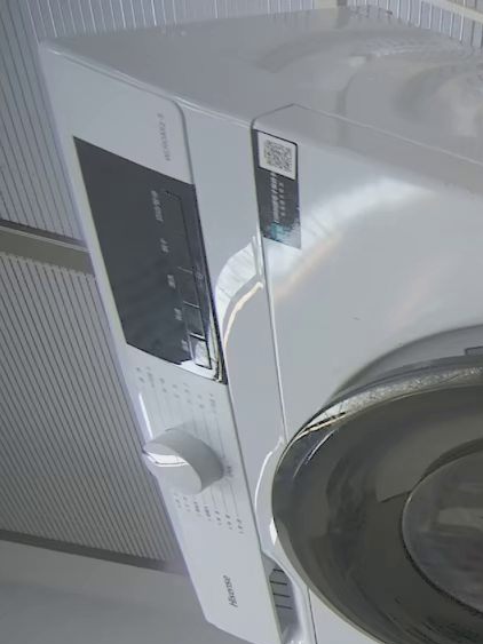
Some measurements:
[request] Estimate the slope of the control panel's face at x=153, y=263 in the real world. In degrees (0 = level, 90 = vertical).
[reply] 83°
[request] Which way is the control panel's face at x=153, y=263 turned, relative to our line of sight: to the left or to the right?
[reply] left
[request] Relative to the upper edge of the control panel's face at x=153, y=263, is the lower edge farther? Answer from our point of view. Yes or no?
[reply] yes
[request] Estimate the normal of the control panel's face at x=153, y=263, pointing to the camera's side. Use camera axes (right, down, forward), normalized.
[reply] [-0.60, 0.46, -0.65]
